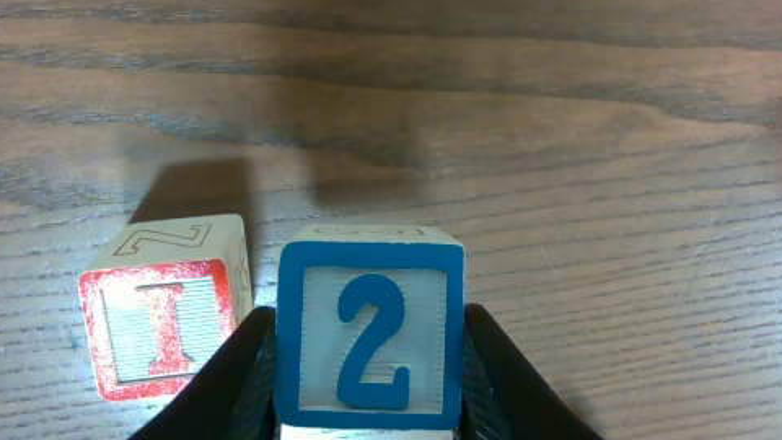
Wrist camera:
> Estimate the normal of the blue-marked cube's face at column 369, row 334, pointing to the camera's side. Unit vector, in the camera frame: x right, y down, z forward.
x=0.07, y=0.06, z=-1.00
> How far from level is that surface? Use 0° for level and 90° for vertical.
16 degrees
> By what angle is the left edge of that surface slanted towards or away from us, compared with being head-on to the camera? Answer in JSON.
{"direction": "towards", "degrees": 2}
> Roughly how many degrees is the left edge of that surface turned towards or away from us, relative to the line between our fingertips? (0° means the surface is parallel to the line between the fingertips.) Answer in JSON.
{"direction": "towards", "degrees": 1}
